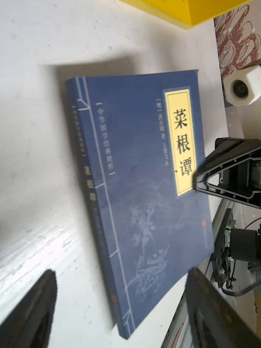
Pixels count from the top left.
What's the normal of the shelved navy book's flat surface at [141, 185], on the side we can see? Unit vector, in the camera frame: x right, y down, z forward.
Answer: x=0.65, y=0.09, z=-0.76
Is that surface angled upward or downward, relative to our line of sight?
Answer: down
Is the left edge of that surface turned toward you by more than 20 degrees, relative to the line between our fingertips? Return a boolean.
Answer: true
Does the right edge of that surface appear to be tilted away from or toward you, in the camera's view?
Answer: away
